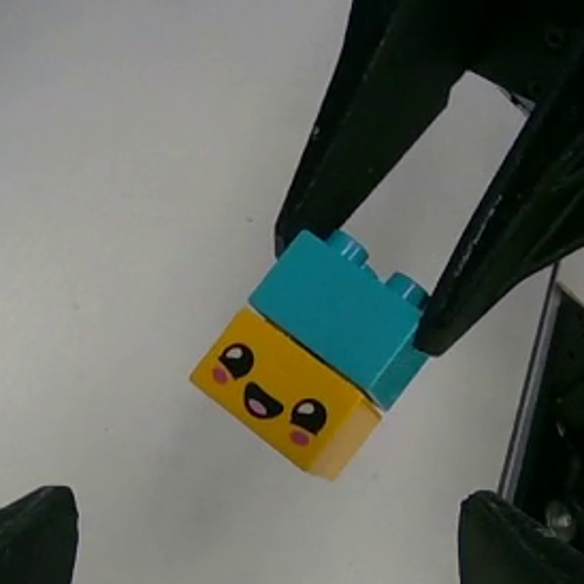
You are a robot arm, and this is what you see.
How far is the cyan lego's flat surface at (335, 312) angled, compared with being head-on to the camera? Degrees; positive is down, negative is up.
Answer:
-16
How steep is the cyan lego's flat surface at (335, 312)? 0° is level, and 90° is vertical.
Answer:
44 deg.
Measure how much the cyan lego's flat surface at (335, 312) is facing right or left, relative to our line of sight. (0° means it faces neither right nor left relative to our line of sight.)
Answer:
Left by 8 deg.
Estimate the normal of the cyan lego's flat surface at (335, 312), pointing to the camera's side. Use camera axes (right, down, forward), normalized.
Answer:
[-0.18, -0.30, -0.94]
